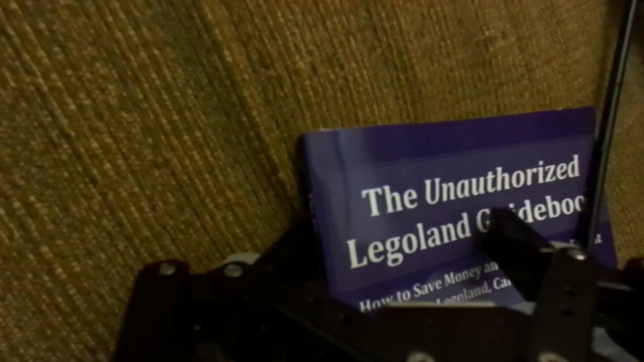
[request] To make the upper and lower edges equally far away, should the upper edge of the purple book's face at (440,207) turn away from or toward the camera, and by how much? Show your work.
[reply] Normal (right, down, forward): [0.34, -0.07, -0.94]
Result: Turn it toward the camera by 1 degree
